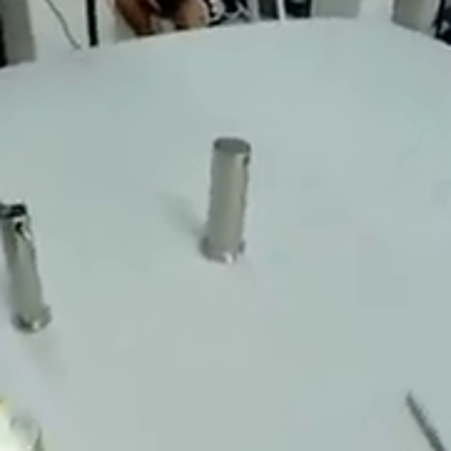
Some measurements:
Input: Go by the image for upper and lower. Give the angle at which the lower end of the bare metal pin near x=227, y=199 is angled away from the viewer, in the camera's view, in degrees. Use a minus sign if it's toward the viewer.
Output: 32
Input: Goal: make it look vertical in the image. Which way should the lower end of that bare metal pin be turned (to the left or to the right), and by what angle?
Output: turn it 6 degrees right
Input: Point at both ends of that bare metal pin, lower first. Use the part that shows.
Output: x=221, y=261 and x=233, y=137
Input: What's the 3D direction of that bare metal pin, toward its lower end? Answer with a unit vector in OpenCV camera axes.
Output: (-0.10, 0.82, 0.56)
